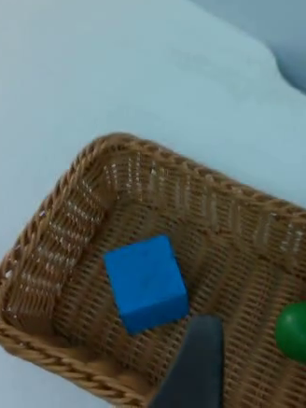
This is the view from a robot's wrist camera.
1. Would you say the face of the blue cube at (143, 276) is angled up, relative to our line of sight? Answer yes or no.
yes
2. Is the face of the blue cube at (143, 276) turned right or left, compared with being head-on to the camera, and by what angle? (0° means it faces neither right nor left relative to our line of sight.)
left by 4°
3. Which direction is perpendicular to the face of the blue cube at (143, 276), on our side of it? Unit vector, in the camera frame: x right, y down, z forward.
[-0.06, -0.45, -0.89]
